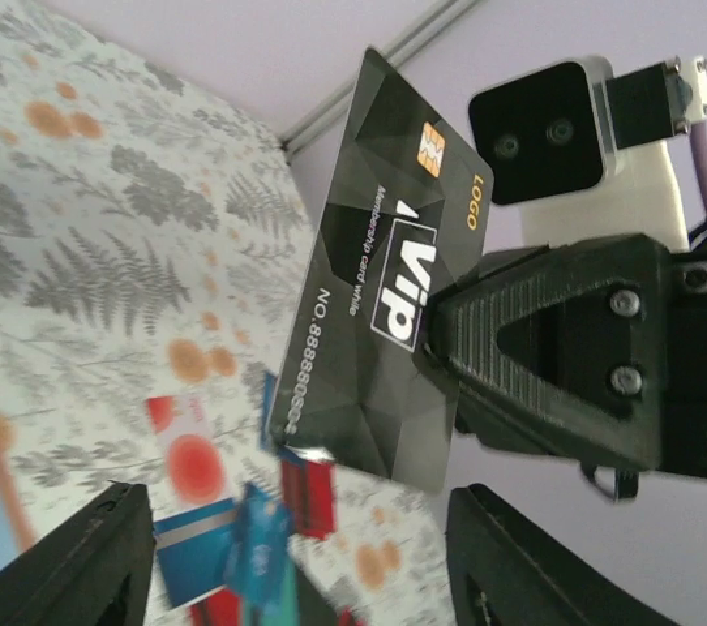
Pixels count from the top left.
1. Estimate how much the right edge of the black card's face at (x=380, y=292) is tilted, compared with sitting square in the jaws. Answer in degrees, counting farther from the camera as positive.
40
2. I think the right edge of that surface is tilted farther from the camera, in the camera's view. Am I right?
yes
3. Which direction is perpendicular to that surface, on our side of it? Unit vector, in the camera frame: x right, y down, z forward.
[0.71, -0.06, -0.70]
